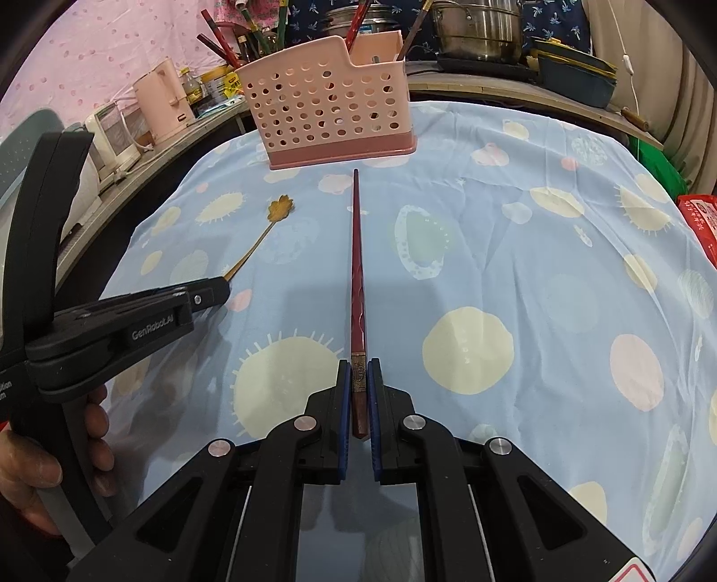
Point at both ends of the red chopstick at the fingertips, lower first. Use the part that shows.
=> column 360, row 439 and column 355, row 169
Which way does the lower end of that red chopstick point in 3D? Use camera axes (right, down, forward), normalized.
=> [0.02, 0.73, -0.68]
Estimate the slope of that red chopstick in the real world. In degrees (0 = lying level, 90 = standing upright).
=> 4°.
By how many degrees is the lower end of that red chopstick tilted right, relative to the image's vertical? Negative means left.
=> 1
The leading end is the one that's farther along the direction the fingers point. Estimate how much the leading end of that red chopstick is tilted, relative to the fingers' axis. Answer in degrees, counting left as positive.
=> 1
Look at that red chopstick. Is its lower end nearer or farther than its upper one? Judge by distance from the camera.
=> Nearer.
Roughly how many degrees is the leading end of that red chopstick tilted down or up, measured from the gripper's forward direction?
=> Up by 34°.
